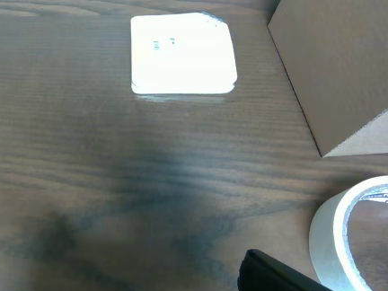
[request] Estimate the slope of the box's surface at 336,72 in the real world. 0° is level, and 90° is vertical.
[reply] 87°
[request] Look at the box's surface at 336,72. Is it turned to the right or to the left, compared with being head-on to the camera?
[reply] left
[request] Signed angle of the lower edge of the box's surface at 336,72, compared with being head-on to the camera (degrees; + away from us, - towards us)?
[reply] 2
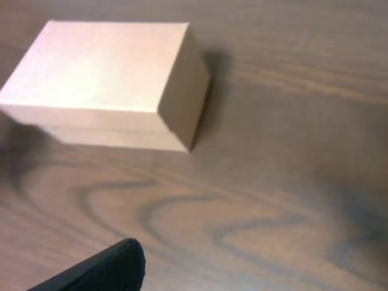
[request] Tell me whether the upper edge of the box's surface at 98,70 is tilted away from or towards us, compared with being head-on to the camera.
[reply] away
